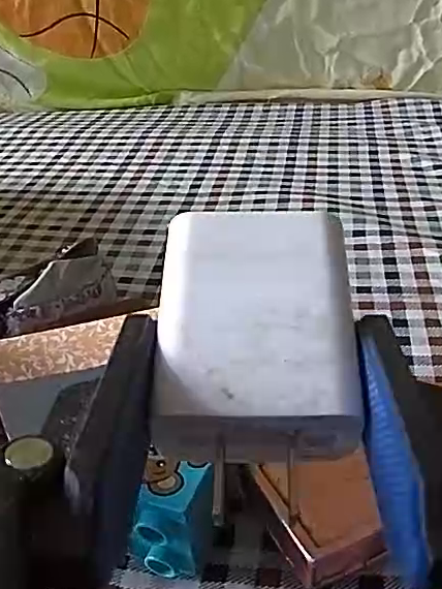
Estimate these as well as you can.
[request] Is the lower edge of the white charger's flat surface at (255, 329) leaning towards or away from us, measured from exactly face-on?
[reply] towards
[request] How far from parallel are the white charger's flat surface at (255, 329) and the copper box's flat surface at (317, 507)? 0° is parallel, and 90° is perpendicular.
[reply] 24 degrees
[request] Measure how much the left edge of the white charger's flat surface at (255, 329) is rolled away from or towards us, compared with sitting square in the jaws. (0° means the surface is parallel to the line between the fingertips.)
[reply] 0 degrees
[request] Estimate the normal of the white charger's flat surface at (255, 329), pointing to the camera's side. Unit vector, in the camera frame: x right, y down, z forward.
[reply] [-0.03, -0.56, -0.83]
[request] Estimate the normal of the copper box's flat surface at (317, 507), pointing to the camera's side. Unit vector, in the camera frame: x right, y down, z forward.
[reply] [-0.07, -0.85, -0.52]
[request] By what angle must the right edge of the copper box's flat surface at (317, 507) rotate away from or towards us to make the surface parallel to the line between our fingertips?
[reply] turn it away from us by 3 degrees
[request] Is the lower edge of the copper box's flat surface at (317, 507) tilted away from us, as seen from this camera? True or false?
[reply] false
